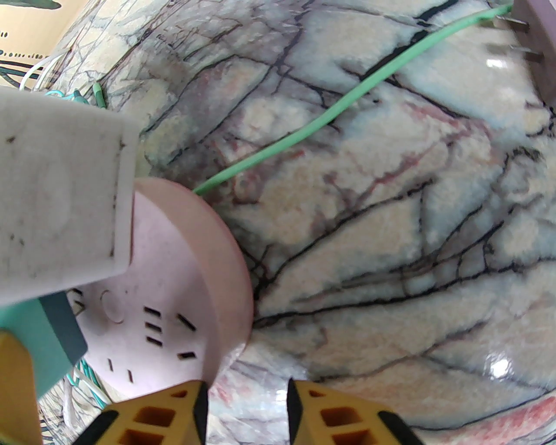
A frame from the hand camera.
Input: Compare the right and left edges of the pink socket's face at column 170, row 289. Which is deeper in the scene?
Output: left
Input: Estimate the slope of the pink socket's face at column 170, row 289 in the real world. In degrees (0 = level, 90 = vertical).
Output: 13 degrees
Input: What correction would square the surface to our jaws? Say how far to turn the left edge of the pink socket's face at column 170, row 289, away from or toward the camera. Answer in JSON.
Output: {"turn": "toward", "degrees": 21}
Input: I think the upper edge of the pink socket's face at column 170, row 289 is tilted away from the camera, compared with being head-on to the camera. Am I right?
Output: no
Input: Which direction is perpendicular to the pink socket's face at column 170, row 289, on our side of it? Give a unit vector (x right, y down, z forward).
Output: (-0.27, 0.10, -0.96)
